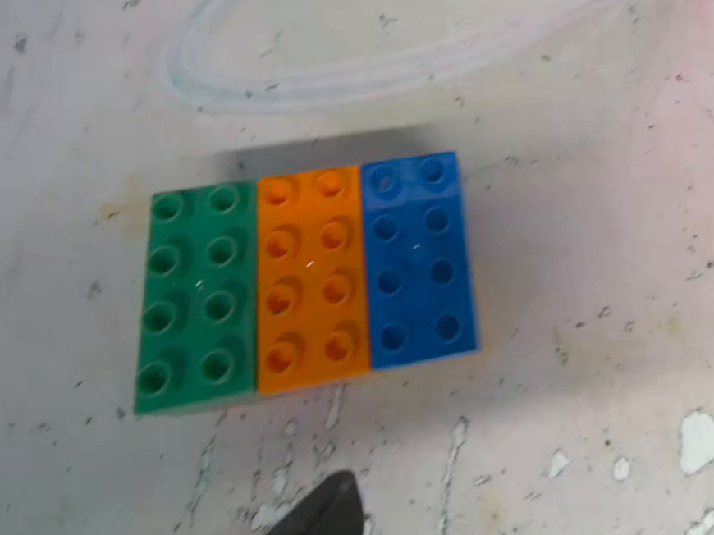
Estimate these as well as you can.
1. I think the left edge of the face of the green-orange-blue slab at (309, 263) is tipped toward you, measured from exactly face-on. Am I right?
Nope.
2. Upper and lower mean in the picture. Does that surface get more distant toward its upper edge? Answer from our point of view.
Yep.
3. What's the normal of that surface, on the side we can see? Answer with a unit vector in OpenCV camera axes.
[-0.30, -0.21, -0.93]
